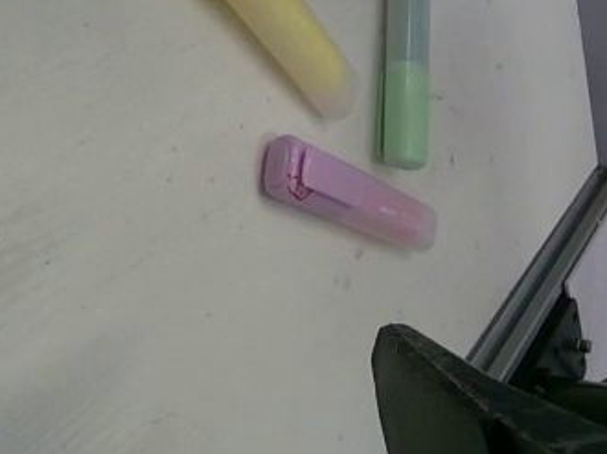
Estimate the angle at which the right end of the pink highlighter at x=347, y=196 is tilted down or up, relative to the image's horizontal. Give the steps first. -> Ends: right x=435, y=237; left x=262, y=156
Result: 25° down
